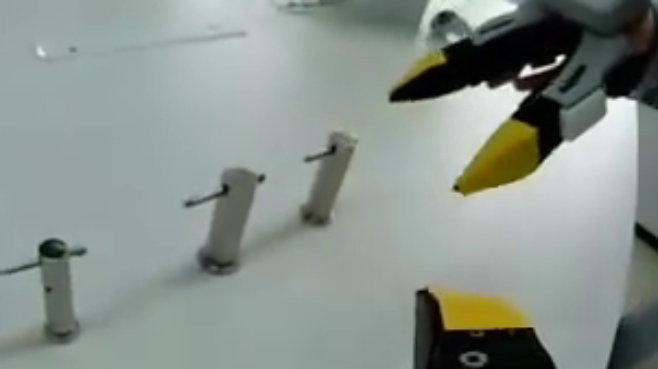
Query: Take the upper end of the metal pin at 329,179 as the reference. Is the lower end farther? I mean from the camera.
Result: yes
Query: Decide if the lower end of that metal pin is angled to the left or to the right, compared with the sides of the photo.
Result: left
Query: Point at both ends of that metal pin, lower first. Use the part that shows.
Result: 312,224 and 344,132
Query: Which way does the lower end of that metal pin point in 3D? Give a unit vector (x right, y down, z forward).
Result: x=-0.29, y=0.83, z=0.48
